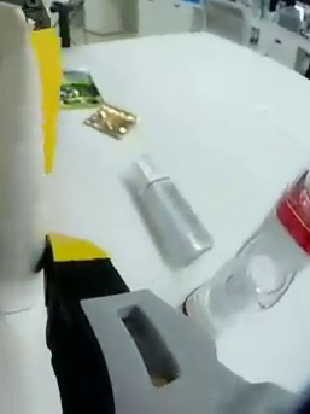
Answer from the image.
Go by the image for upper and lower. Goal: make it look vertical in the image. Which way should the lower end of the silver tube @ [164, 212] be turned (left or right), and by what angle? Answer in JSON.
{"turn": "left", "degrees": 33}
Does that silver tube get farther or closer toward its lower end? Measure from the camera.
Closer.
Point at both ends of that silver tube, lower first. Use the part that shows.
[193, 261] and [131, 164]
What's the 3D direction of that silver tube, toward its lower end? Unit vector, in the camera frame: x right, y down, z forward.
(0.50, 0.73, -0.48)
